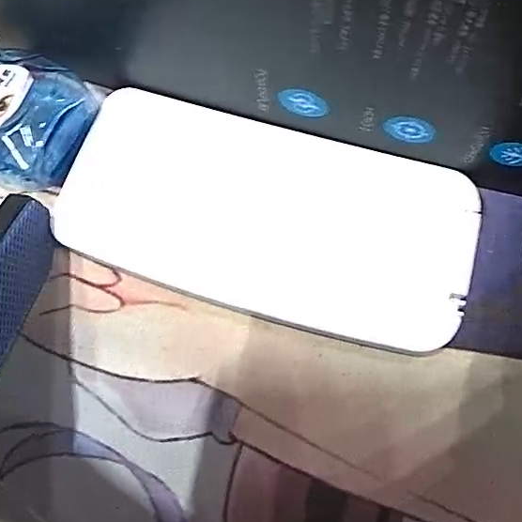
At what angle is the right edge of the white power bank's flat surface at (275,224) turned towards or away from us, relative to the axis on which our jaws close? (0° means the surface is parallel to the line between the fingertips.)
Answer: towards us by 1°
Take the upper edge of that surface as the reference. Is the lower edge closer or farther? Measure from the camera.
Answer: closer
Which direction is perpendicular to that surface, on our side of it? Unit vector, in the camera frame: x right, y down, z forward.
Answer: [-0.06, -0.20, -0.98]
